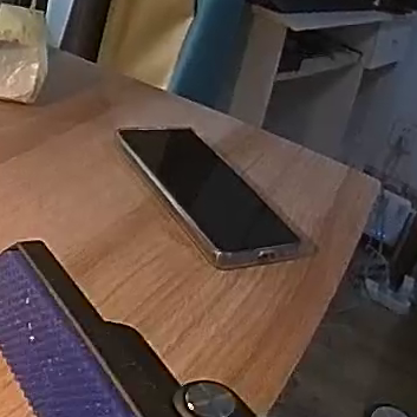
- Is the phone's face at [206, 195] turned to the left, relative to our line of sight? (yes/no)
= no
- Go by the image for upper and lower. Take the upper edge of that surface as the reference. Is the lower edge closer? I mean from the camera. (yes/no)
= yes
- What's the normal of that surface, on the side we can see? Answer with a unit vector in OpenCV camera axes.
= x=0.28, y=-0.84, z=-0.47
